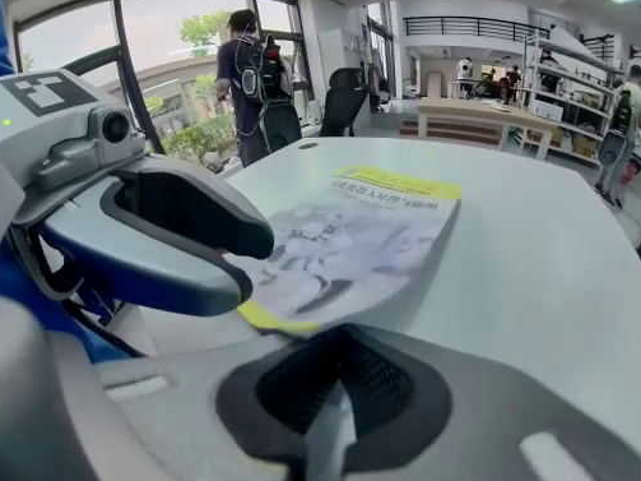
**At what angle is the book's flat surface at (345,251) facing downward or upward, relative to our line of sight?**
42° up

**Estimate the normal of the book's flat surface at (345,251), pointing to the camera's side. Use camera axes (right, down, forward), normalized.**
[-0.17, -0.71, -0.69]

